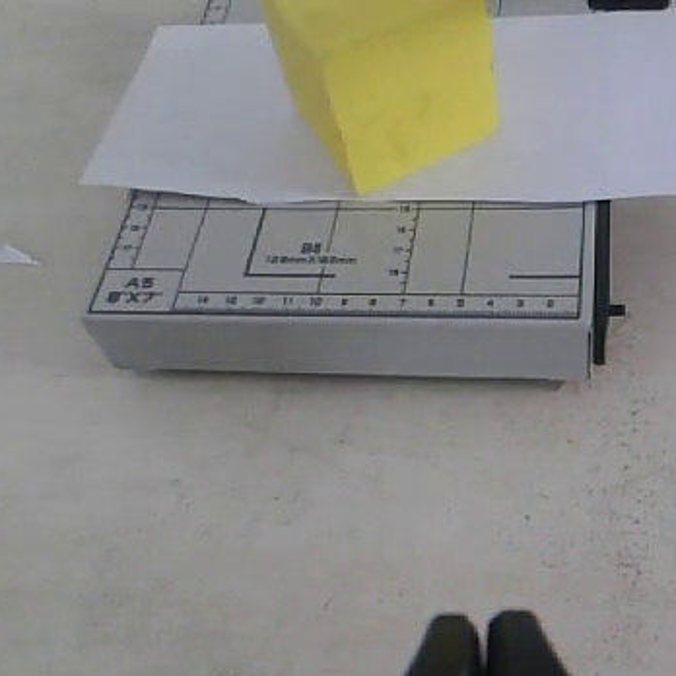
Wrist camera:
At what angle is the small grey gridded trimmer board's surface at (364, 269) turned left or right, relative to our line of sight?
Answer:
left by 15°
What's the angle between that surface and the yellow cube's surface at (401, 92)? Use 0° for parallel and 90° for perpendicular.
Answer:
90°
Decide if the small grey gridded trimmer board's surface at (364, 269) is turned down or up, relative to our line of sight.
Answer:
up
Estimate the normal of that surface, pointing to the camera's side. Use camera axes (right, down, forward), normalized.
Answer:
(-0.23, -0.59, -0.77)
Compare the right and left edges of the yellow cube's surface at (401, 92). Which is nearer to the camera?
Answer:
the left edge
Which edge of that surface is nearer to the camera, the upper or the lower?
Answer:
the upper edge
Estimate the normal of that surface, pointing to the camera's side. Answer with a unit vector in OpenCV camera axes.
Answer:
(0.39, 0.67, -0.63)
